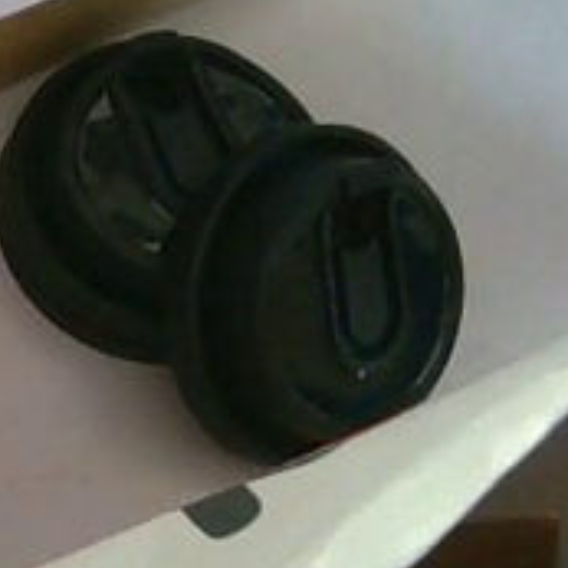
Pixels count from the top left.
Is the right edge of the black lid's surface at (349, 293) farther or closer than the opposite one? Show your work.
Normal (right, down, forward): x=0.67, y=0.01, z=-0.74
Result: farther
